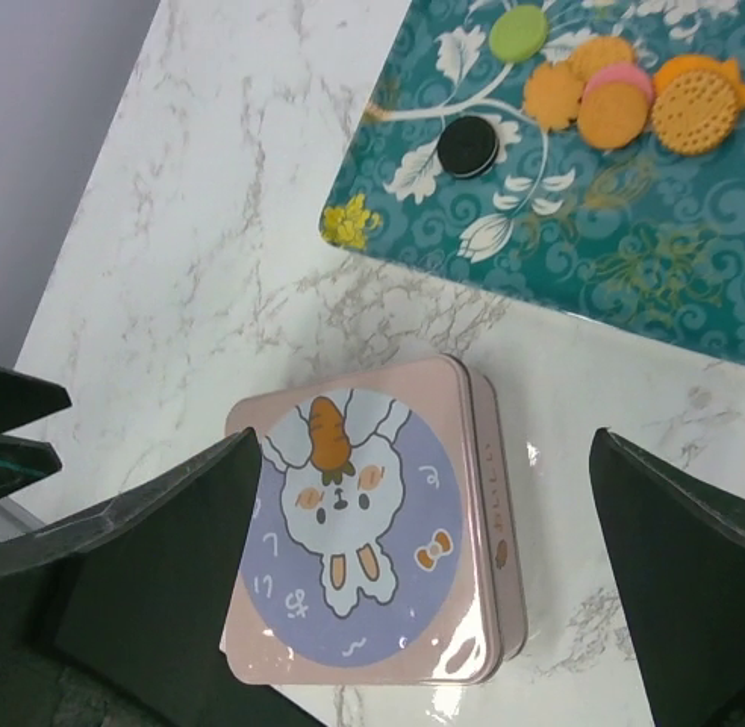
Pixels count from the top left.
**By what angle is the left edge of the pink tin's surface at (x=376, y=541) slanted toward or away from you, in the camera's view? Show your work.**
Normal (right, down, forward): x=-0.51, y=-0.22, z=-0.83
Result: 31 degrees away from me

